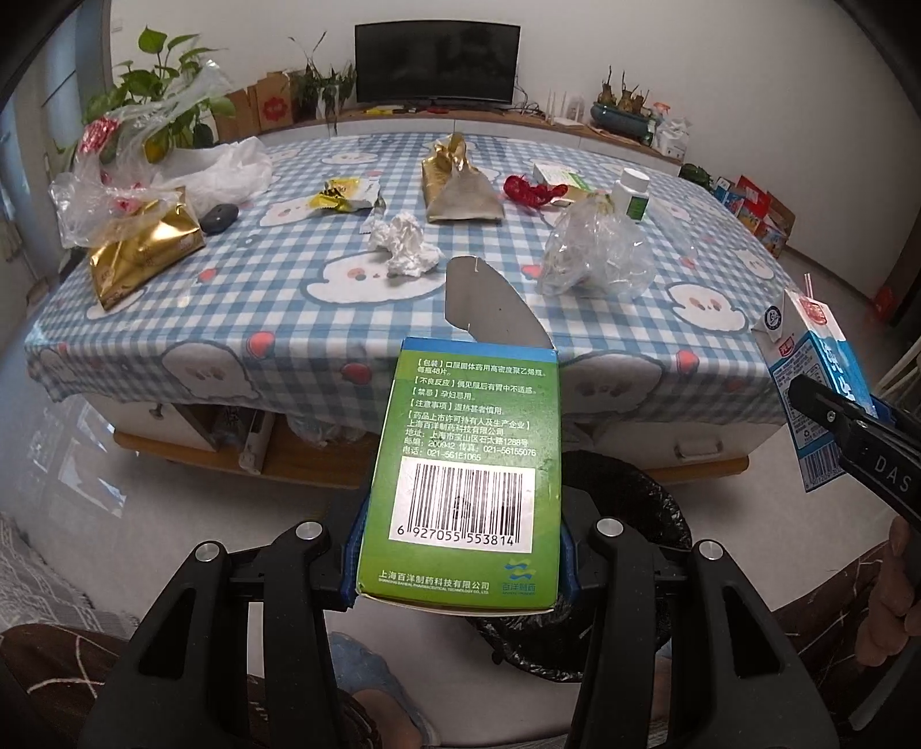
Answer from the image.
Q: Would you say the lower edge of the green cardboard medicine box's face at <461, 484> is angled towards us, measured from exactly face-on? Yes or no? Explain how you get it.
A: Normal (right, down, forward): (0.03, -0.53, -0.85)
Result: yes
